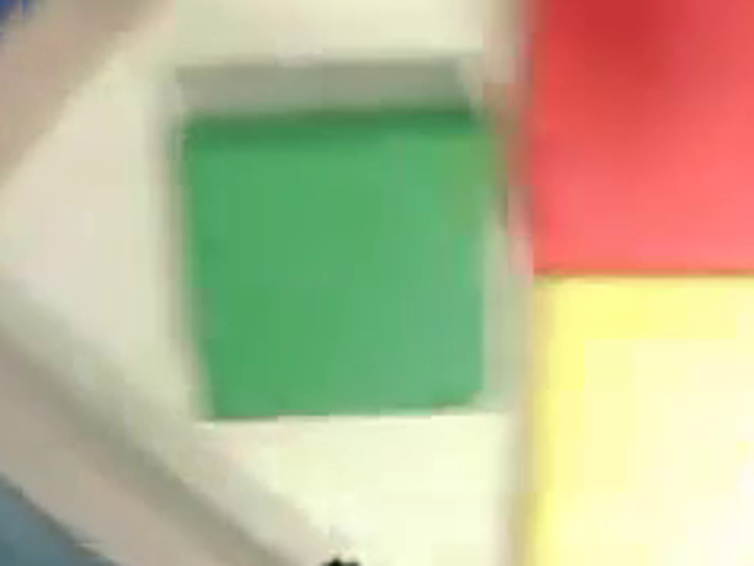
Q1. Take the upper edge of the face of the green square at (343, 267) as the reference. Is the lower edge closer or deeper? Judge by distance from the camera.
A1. Deeper.

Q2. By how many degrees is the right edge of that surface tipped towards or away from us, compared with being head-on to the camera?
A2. 7 degrees towards.

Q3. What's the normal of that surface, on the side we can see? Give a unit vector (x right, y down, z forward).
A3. (-0.08, 0.37, -0.93)

